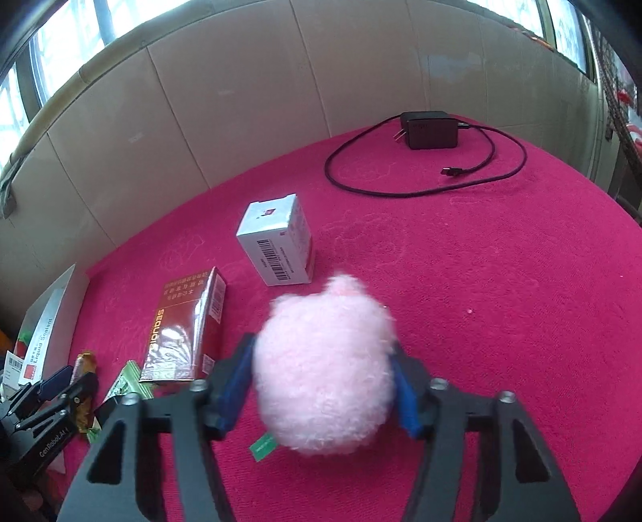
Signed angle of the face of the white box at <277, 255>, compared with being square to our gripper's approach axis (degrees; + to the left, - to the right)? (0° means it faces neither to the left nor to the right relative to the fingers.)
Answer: 4
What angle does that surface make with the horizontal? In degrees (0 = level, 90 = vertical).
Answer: 88°
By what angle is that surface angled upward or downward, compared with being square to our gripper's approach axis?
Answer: 34° downward
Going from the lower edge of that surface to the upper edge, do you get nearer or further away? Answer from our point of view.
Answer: nearer
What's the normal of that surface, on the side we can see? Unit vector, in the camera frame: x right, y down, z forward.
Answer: (-0.05, 0.72, -0.69)
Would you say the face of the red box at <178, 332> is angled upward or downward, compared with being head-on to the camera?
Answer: upward
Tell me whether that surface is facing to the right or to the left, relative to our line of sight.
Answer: to the left
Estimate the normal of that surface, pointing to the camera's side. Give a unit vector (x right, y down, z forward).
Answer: (-0.20, -0.67, -0.71)
